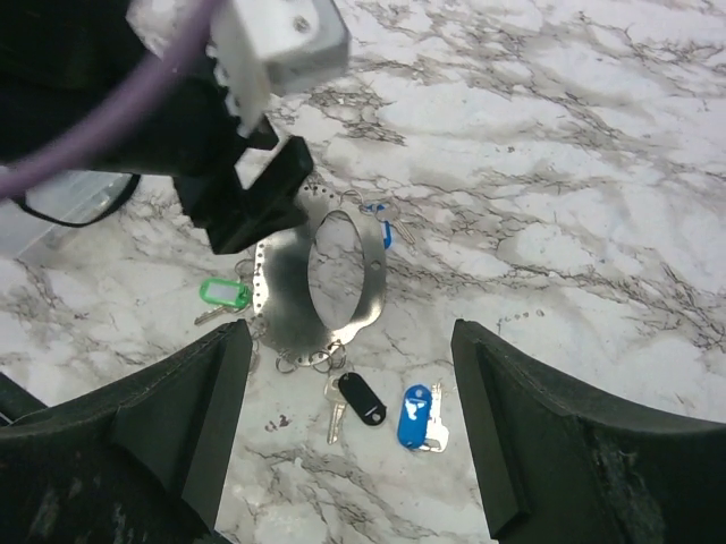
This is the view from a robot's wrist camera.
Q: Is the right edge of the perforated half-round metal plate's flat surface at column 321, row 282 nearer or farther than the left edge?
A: nearer
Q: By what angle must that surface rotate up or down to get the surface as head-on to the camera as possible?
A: turn it down by 21°
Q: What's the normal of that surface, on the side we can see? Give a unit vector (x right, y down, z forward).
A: [-0.10, -0.37, -0.92]
